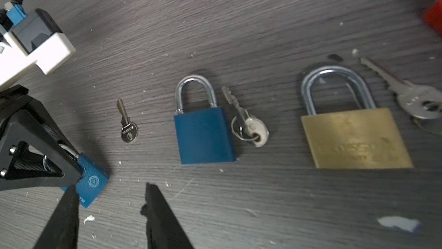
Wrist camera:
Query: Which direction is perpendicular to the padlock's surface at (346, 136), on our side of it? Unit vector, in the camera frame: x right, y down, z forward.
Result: [-0.19, 0.00, -0.98]
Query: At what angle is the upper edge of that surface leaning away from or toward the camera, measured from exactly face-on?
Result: 0 deg.
